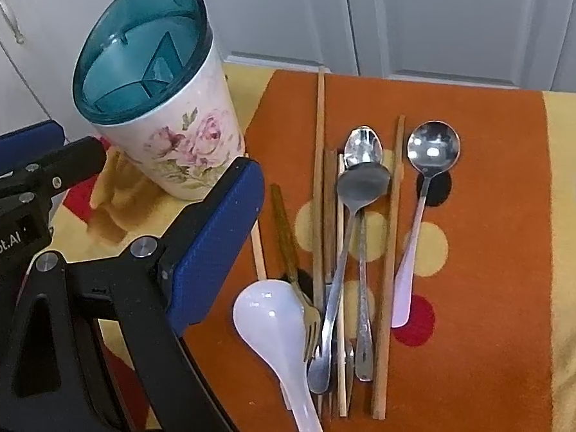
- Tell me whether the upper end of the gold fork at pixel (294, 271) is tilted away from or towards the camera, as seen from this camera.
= away
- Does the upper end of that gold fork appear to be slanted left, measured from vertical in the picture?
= yes
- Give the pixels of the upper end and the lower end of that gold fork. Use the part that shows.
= (272, 184) and (322, 357)
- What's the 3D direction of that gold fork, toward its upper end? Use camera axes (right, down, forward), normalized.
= (-0.19, -0.82, 0.54)
